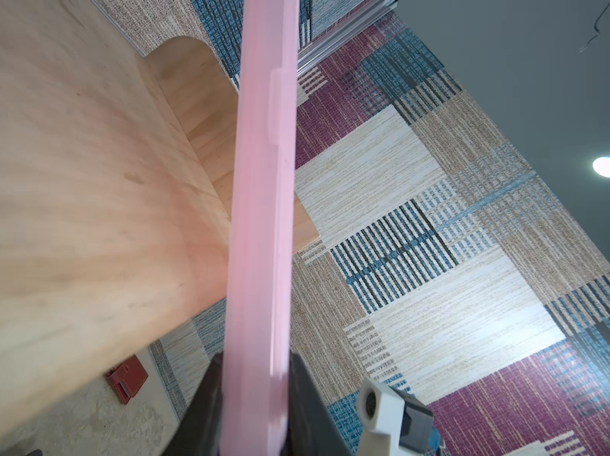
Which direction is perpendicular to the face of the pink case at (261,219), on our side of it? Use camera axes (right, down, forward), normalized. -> (0.07, -0.16, -0.98)
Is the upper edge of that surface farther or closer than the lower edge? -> Farther.
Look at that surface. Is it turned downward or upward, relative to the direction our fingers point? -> Upward.
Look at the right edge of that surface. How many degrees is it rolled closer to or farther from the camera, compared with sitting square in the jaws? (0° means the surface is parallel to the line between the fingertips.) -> Closer to the camera by 6 degrees.
